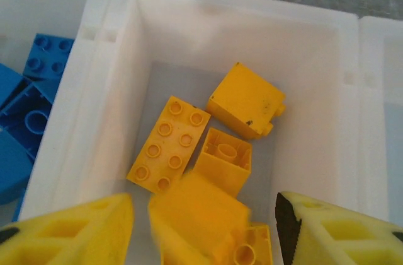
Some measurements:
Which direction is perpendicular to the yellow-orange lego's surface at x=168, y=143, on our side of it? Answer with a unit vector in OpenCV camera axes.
(0.00, -0.24, -0.97)
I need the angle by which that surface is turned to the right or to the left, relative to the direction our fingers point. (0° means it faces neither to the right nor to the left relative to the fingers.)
2 degrees right.
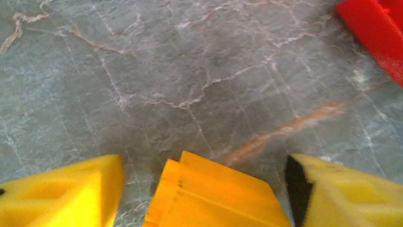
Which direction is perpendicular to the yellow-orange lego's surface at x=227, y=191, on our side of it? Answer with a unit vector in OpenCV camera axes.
(0.37, -0.91, -0.18)
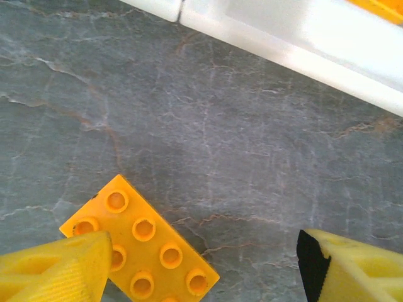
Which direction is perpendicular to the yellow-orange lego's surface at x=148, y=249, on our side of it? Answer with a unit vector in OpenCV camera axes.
(0.20, -0.10, -0.98)
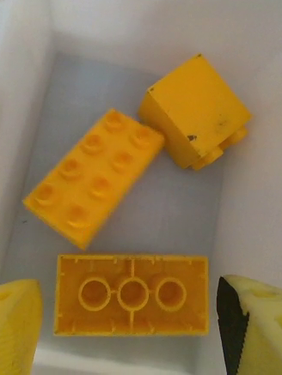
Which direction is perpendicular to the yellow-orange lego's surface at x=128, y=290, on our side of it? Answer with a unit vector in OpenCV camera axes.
(0.13, -0.09, -0.99)
